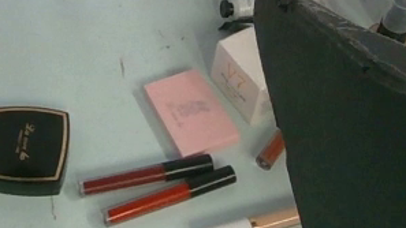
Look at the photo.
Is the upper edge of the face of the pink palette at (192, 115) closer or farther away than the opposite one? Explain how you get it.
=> Normal (right, down, forward): x=0.11, y=-0.56, z=-0.82
Result: Farther away
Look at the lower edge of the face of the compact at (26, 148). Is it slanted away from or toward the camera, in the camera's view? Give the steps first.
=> Normal (right, down, forward): x=0.14, y=-0.57, z=-0.81
Result: Toward
